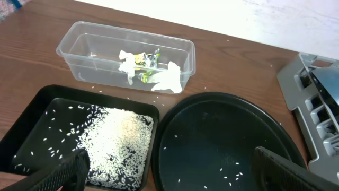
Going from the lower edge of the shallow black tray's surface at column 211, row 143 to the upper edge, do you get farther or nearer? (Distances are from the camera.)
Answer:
Farther.
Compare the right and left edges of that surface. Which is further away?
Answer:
Right.
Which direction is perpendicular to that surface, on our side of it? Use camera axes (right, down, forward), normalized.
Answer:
[0.16, -0.58, -0.80]
